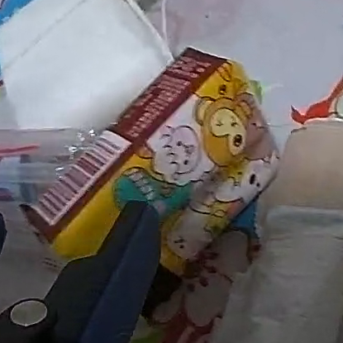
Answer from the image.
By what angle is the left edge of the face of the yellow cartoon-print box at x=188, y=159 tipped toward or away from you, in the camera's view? Toward by 35 degrees
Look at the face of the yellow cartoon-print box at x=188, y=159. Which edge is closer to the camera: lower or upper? Upper
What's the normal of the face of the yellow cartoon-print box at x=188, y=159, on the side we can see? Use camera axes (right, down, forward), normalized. x=0.53, y=0.25, z=-0.81
